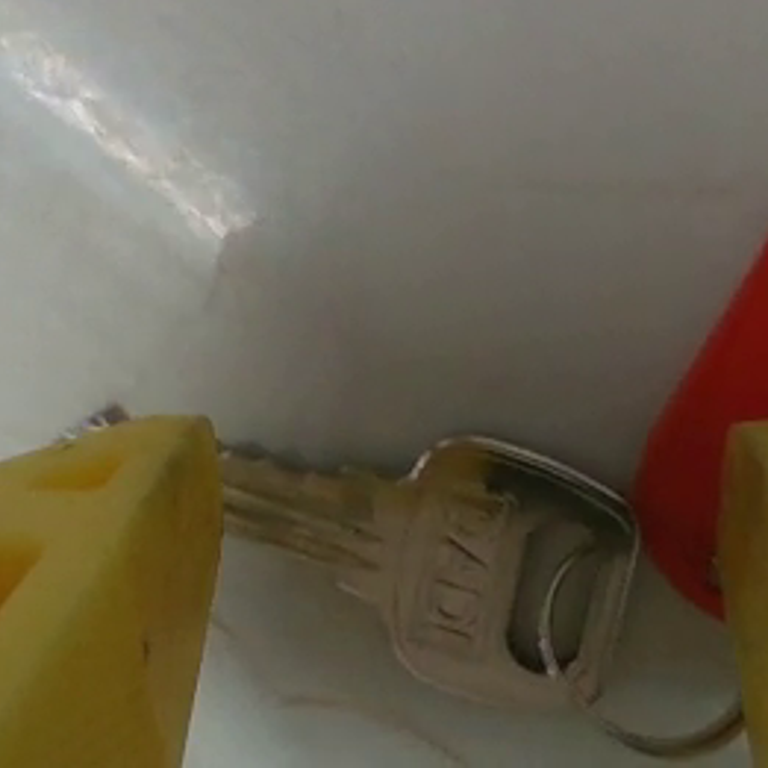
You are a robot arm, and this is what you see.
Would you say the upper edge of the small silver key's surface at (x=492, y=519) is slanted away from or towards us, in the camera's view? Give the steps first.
Normal (right, down, forward): x=-0.22, y=0.29, z=-0.93
Result: Towards us
